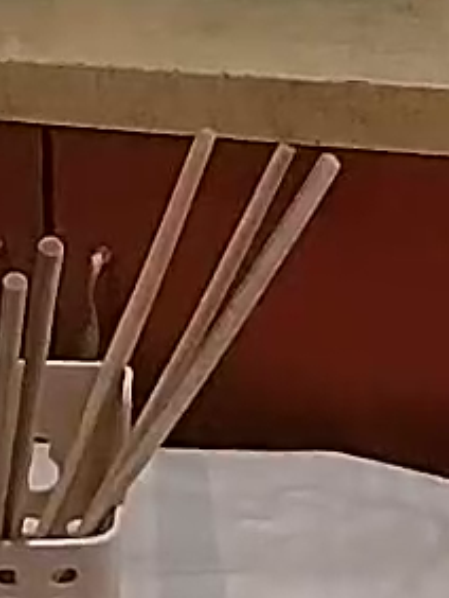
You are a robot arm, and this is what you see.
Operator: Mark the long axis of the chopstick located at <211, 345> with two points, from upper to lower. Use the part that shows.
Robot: <337, 157> and <79, 529>
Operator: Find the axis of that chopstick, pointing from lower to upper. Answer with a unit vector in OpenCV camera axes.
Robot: [0.56, -0.82, -0.13]
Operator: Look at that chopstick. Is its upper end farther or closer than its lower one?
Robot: closer
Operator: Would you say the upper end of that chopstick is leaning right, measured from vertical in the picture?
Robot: yes
